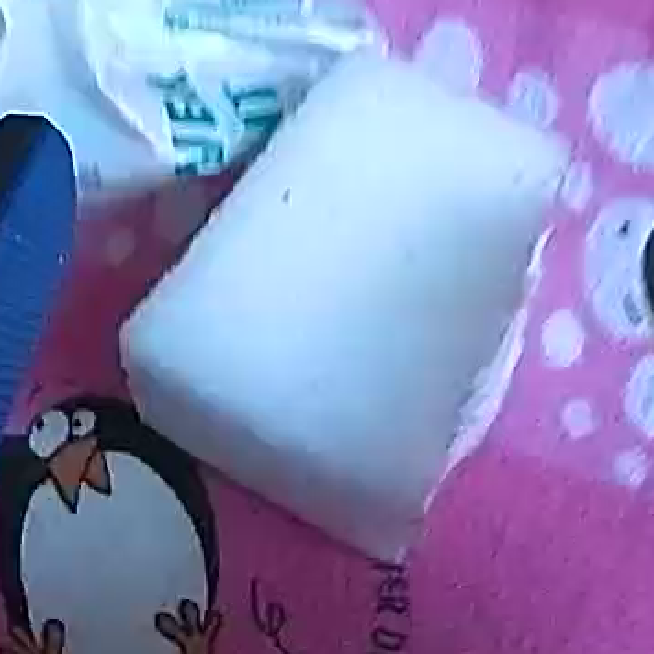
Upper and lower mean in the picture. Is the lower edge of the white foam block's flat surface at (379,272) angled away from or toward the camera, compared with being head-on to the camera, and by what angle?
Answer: toward by 19°
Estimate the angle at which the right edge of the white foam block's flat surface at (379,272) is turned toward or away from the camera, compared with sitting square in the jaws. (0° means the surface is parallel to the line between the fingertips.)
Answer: away by 2°
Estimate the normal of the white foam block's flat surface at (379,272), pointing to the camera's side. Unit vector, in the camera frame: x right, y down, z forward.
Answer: [-0.01, -0.29, -0.96]
